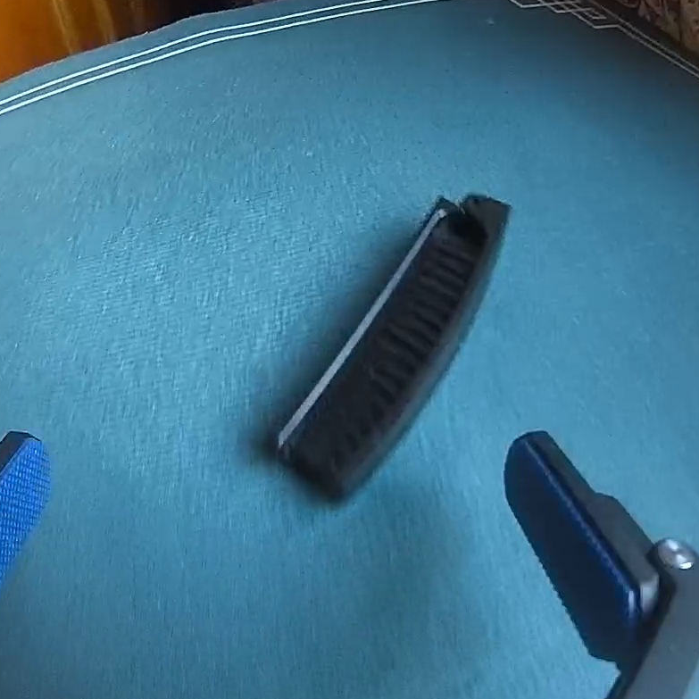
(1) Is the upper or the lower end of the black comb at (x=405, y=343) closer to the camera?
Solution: The lower end
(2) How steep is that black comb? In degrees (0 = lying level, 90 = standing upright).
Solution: 6°
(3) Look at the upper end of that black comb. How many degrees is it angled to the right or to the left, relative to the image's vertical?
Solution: To the right by 30°
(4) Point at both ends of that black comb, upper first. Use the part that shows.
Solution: (x=486, y=192) and (x=315, y=489)
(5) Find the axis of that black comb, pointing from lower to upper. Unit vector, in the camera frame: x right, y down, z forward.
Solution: x=0.50, y=-0.79, z=0.36
